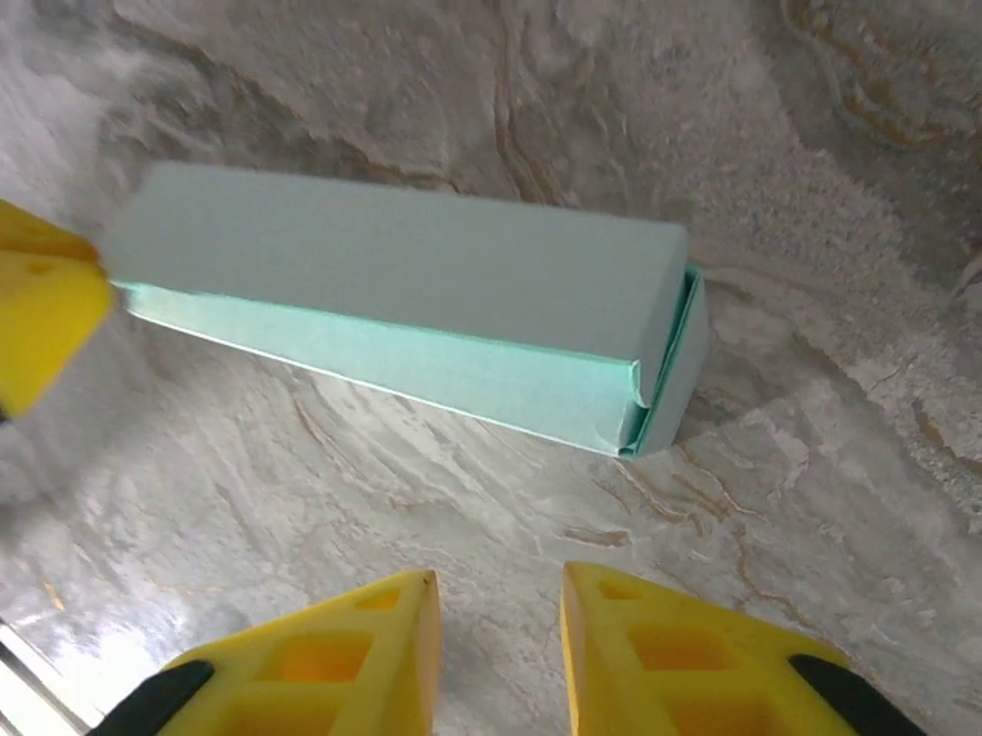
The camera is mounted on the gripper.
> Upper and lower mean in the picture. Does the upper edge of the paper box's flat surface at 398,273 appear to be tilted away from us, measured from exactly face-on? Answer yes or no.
yes
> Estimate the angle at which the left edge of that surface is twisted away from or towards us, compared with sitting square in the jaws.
13° away
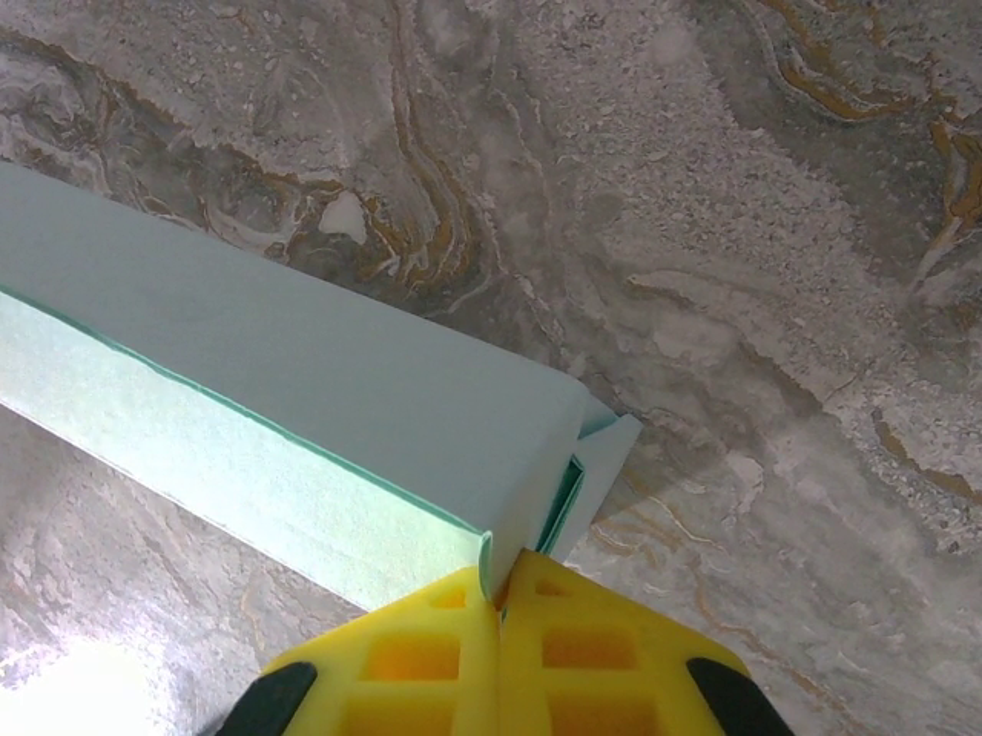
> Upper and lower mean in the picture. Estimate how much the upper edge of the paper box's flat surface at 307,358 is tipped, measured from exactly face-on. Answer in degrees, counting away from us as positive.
49
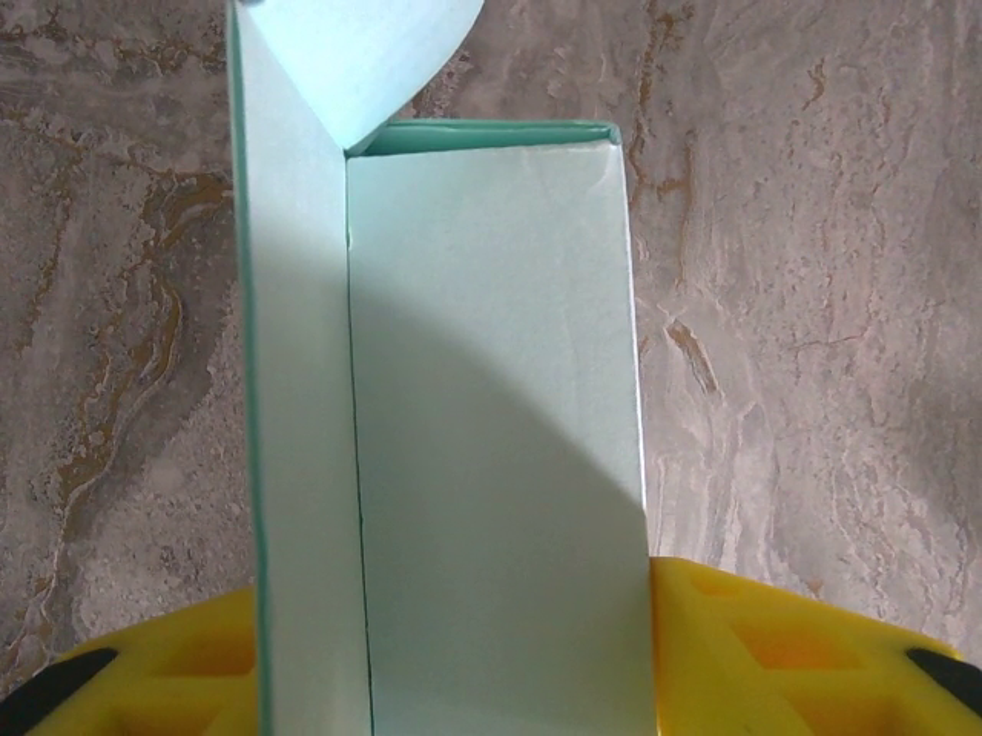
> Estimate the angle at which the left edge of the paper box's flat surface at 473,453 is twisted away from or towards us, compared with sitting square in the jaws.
0°
